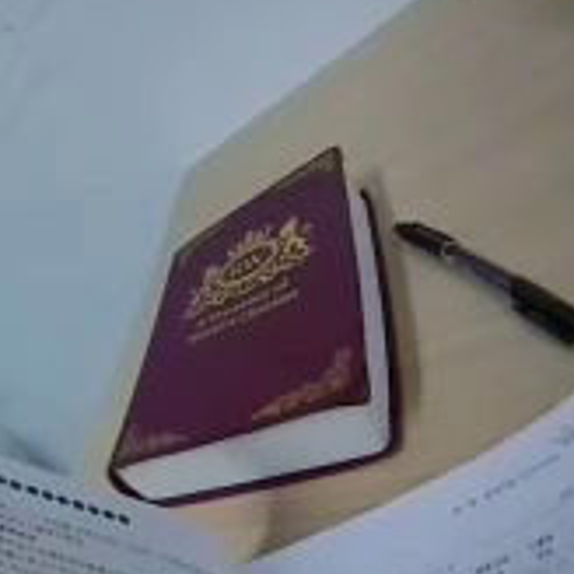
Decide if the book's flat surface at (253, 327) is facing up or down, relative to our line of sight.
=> Up
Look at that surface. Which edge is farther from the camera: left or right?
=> Left
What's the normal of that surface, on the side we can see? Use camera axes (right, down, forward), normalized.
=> x=-0.55, y=-0.66, z=-0.51
